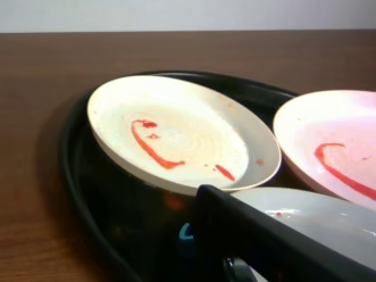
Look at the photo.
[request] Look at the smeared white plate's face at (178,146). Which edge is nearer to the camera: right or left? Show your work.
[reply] Normal (right, down, forward): (0.29, -0.76, -0.58)
Result: left
